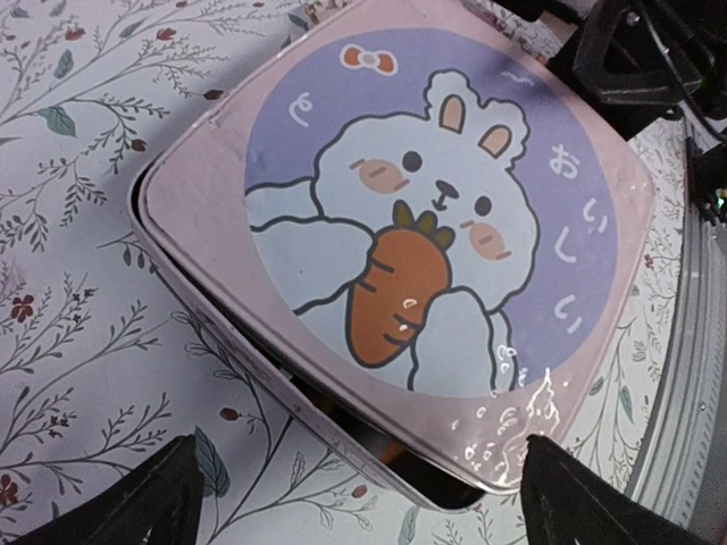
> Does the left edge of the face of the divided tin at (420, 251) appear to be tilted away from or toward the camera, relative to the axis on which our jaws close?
Toward.
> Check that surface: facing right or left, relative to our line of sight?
Right.
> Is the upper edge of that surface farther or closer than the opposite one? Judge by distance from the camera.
Farther.
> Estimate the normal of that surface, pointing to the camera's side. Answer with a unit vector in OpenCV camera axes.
x=0.21, y=-0.25, z=-0.95
